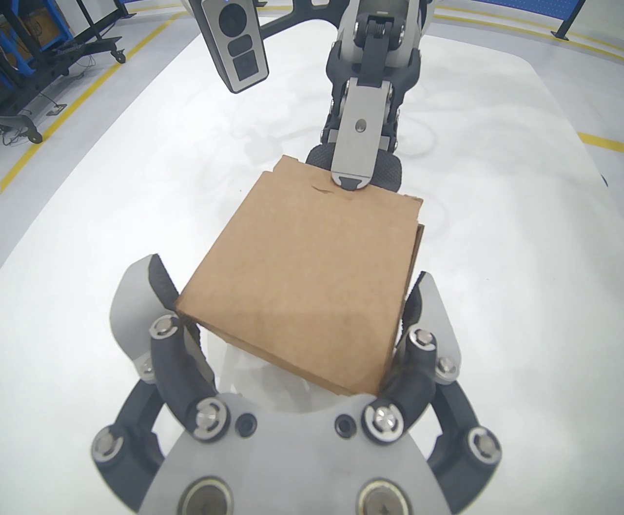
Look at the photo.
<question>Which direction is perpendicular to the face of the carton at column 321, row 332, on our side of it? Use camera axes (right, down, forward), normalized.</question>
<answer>[0.17, -0.38, -0.91]</answer>
